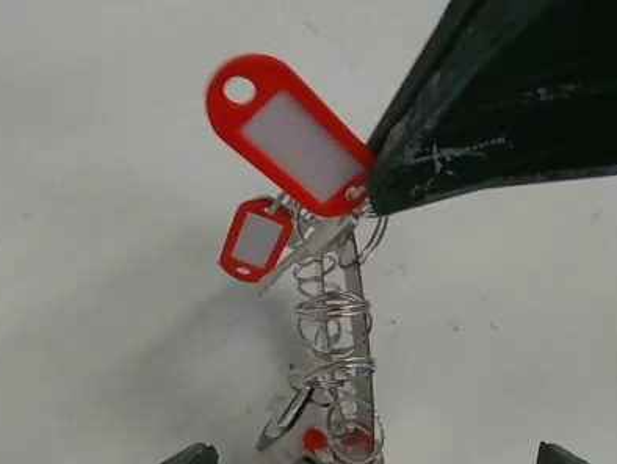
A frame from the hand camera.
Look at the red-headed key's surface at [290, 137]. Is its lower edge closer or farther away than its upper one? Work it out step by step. Normal (right, down, forward): [0.17, 0.60, -0.78]
Result: farther away
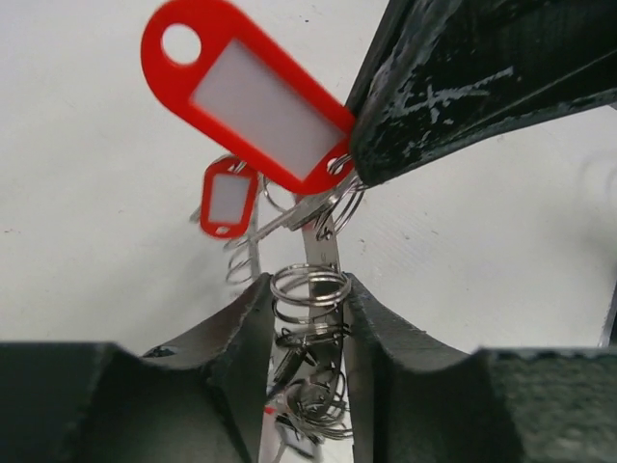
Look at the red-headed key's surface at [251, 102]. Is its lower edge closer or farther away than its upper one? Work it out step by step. Normal (right, down, forward): [0.25, 0.57, -0.78]
Result: farther away
